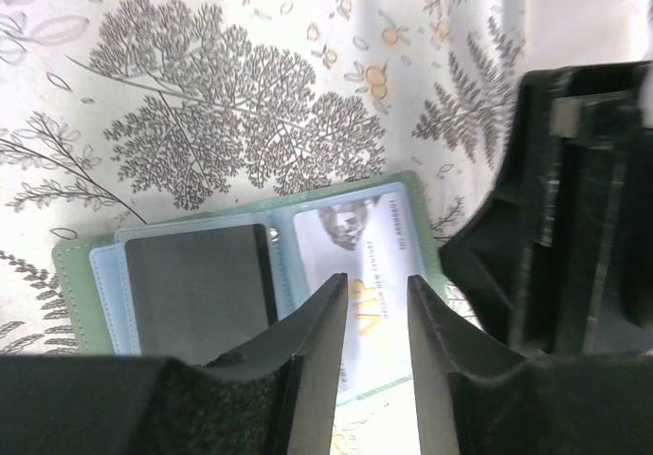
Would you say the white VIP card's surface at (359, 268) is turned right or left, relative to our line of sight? right
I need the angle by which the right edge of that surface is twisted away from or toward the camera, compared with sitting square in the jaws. away from the camera by 20°
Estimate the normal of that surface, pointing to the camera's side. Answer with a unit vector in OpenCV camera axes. [0.22, -0.10, -0.97]
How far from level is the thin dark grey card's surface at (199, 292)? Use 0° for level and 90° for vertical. 1°
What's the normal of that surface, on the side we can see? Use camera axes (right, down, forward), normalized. [0.22, -0.03, -0.98]
